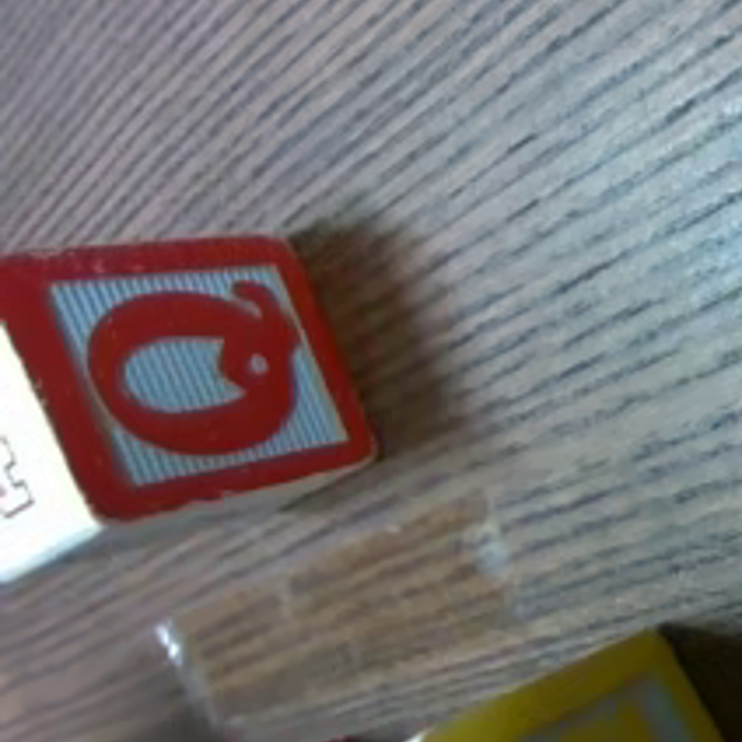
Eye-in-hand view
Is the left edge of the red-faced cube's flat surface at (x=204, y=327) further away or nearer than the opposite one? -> nearer
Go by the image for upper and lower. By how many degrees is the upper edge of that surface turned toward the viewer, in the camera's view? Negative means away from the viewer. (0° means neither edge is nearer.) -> -19
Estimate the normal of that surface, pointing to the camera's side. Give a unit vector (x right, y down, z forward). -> [0.43, -0.28, -0.86]
